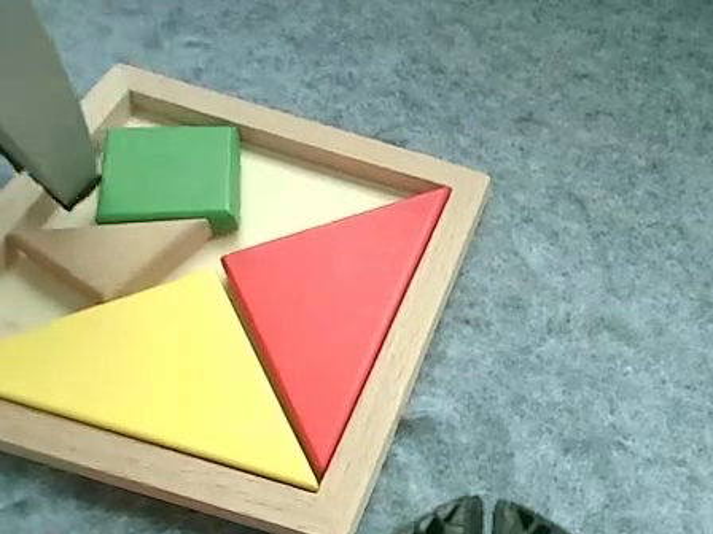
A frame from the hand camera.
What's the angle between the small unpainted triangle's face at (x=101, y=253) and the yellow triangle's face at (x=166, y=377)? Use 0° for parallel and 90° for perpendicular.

1°

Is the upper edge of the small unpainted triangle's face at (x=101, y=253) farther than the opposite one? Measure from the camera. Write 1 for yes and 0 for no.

1

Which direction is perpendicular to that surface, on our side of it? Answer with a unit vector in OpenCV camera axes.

(-0.06, -0.61, -0.79)

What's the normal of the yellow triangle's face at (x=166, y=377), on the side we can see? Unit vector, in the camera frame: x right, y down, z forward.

(-0.04, -0.61, -0.79)

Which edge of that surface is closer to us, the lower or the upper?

The lower edge

